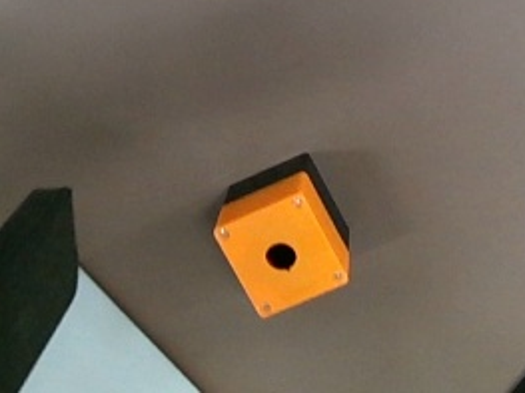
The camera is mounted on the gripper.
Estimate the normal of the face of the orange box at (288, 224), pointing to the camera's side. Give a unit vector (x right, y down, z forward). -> (-0.13, 0.50, -0.86)
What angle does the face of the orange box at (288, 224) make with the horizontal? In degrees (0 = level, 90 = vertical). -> 1 degree
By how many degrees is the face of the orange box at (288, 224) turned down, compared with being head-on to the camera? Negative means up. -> 32
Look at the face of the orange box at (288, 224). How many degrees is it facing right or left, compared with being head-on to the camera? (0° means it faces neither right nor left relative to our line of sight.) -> 6 degrees left
